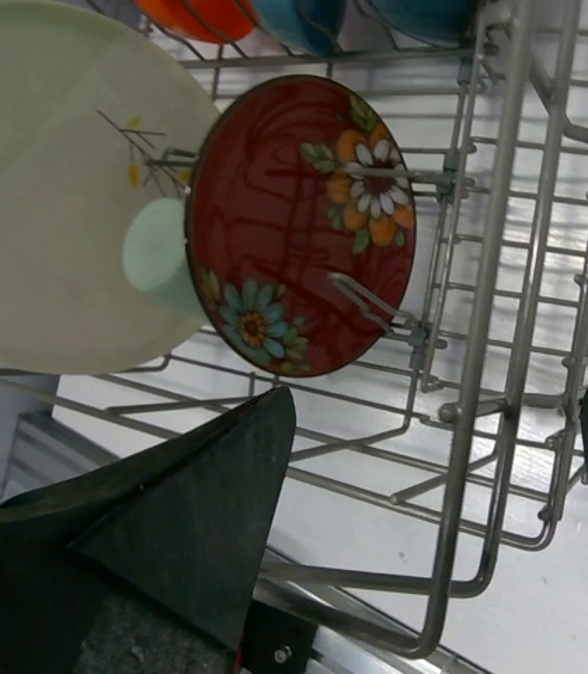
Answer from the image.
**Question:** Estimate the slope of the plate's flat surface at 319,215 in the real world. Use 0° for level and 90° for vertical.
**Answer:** 73 deg

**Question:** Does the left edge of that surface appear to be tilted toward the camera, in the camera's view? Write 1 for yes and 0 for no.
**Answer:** 1

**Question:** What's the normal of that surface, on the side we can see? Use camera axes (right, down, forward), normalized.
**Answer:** (0.56, 0.14, -0.82)

